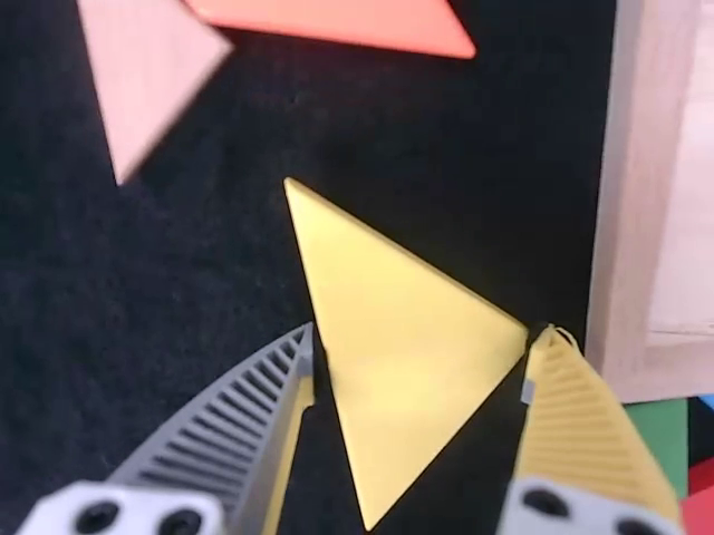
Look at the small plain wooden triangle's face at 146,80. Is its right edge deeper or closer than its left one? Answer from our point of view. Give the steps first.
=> Normal (right, down, forward): [-0.08, 0.45, -0.89]
Result: Closer
